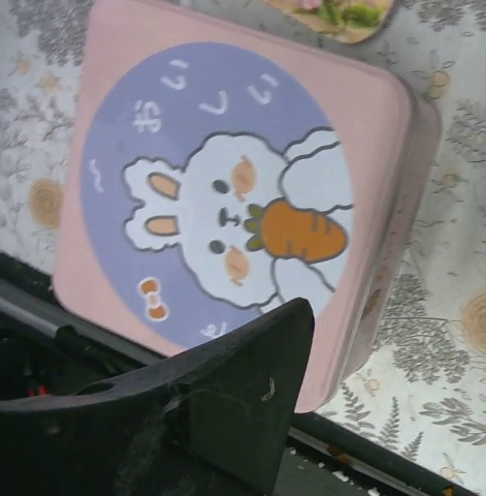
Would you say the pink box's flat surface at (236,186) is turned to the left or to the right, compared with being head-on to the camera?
left
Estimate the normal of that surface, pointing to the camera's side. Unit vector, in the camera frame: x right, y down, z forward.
(-0.60, 0.11, -0.79)
